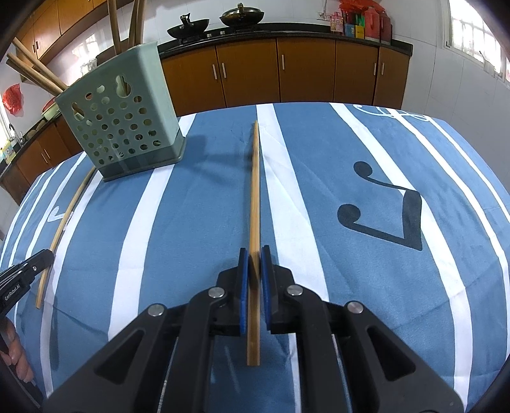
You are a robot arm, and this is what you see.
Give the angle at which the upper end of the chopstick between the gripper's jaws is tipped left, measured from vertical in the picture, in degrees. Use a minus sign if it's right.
-1
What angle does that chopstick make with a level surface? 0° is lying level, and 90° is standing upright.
2 degrees
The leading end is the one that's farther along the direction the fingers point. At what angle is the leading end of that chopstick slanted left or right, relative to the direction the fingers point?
right by 1 degree
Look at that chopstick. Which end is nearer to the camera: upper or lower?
lower
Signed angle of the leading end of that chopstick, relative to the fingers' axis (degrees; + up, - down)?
34
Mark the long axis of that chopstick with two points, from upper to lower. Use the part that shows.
(x=256, y=121) and (x=253, y=366)
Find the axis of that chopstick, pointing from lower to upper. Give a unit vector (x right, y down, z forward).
(0.01, -0.75, 0.66)
